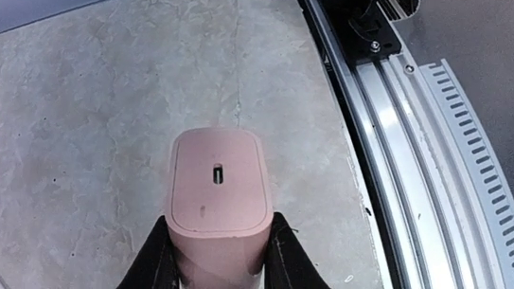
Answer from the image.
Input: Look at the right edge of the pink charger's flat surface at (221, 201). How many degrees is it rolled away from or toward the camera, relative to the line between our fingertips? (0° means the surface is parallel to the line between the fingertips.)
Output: 1° toward
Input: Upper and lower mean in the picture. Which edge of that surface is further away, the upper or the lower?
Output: Upper
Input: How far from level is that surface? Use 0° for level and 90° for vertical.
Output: 18°
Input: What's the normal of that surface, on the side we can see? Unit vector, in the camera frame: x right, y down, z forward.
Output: (0.05, -0.66, -0.75)
